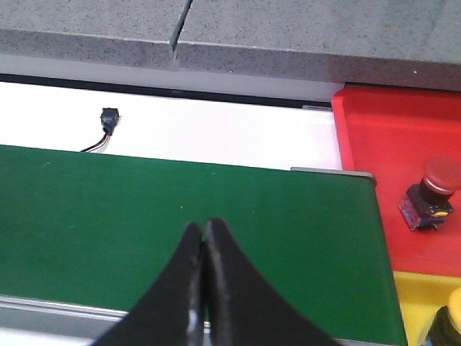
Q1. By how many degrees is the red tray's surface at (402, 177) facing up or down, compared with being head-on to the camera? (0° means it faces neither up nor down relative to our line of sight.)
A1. 41 deg up

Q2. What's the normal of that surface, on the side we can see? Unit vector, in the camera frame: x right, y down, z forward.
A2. [0.05, -0.62, -0.78]

